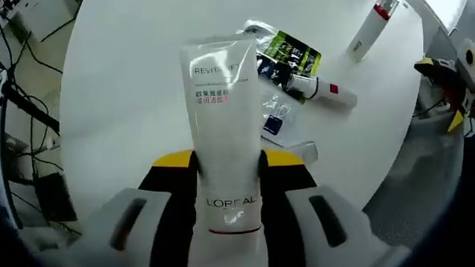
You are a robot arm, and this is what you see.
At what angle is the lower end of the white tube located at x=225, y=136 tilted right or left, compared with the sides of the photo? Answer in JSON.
{"direction": "right", "degrees": 5}
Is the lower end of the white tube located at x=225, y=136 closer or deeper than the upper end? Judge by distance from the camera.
deeper
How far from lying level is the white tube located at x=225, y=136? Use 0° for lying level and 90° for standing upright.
32 degrees
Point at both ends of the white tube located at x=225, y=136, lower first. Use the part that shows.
x=234, y=233 and x=216, y=37
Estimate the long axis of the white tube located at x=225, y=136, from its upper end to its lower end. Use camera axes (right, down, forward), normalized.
(0.07, 0.94, 0.33)
